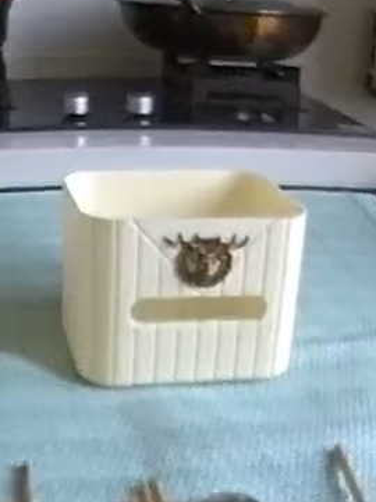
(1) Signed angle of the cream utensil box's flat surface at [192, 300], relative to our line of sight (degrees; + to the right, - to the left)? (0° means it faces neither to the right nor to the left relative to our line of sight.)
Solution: 16
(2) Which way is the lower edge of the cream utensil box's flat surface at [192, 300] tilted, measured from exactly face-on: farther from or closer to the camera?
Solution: farther
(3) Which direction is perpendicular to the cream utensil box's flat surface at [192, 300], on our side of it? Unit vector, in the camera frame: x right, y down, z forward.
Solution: (0.24, 0.35, -0.90)
